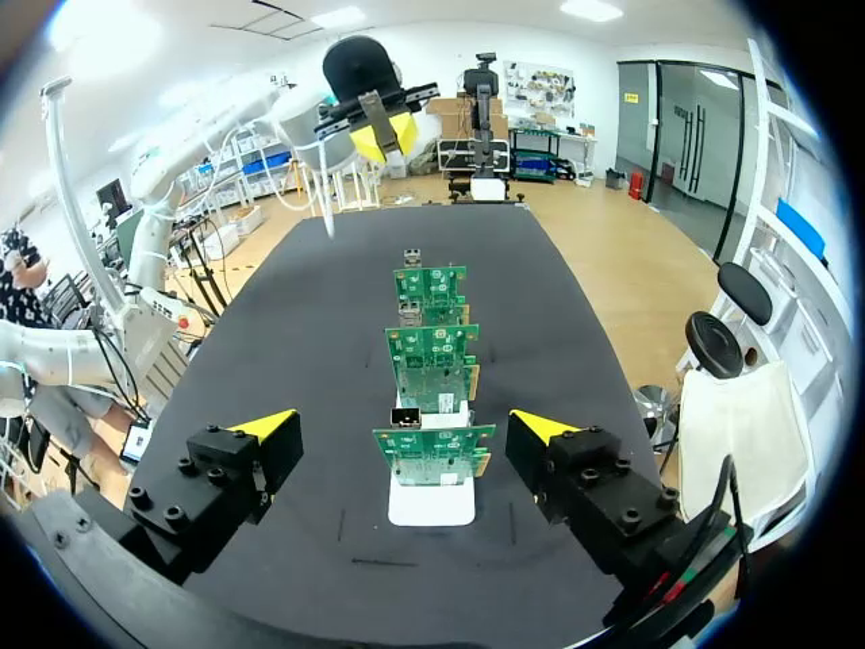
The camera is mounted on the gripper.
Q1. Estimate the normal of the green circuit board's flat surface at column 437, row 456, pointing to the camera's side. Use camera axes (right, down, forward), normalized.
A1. (0.01, 0.68, -0.73)

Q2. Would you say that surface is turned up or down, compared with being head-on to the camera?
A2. Down.

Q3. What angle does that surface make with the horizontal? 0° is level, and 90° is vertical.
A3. 89°.

